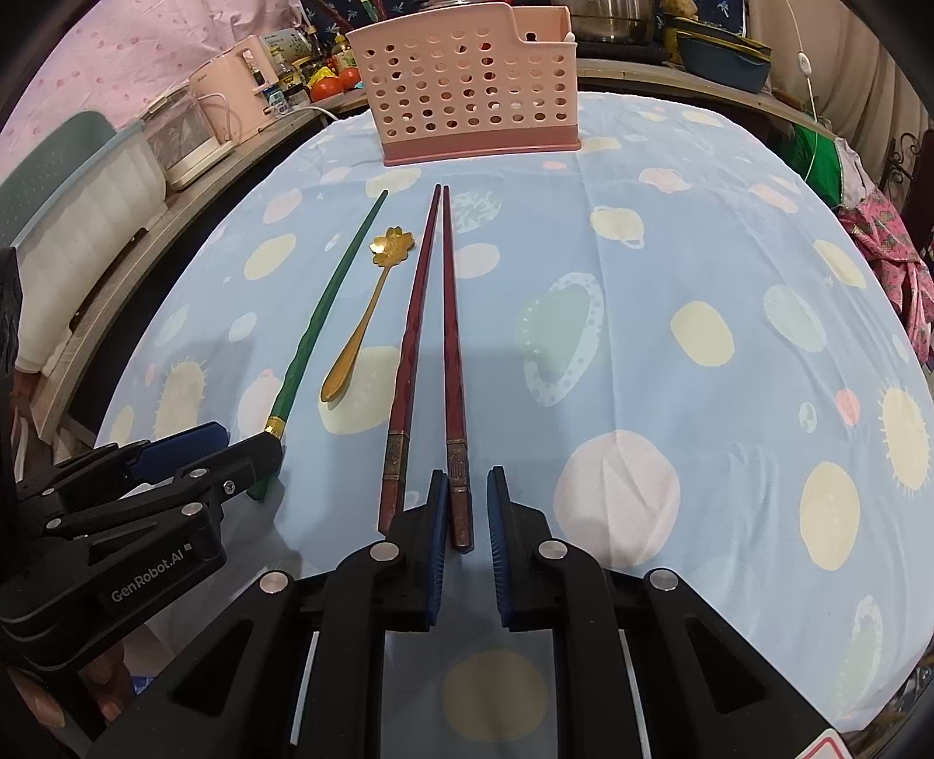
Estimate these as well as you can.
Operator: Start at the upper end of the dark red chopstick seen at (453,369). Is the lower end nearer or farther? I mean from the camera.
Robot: nearer
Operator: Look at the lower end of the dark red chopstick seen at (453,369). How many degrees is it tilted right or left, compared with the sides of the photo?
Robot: 3° right
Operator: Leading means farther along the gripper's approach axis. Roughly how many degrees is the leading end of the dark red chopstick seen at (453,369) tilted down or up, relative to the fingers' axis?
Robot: 43° up
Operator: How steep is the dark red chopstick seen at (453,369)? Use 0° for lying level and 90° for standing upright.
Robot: 1°
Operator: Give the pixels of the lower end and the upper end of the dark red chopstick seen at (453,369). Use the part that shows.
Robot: (463,552) and (445,185)
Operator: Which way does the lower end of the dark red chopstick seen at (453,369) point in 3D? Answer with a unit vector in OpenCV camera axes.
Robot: x=0.06, y=0.83, z=-0.56
